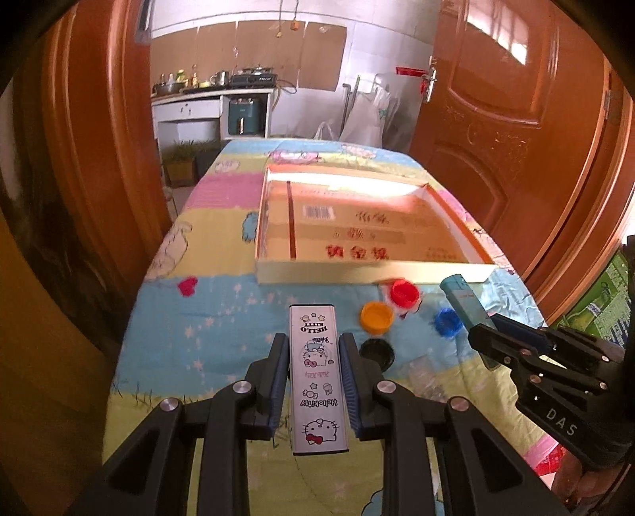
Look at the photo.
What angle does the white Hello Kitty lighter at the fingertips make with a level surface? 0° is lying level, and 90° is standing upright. 8 deg
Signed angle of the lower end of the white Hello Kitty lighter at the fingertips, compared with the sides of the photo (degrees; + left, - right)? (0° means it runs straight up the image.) -2
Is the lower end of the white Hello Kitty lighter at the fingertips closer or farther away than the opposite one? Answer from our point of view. closer
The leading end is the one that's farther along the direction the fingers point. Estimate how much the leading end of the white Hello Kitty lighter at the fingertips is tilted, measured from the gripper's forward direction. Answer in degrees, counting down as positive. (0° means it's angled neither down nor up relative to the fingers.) -40
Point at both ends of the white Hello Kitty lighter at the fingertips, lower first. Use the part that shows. 319,453 and 313,304
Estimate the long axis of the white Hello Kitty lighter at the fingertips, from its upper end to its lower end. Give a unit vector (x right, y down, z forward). x=0.04, y=0.77, z=-0.63
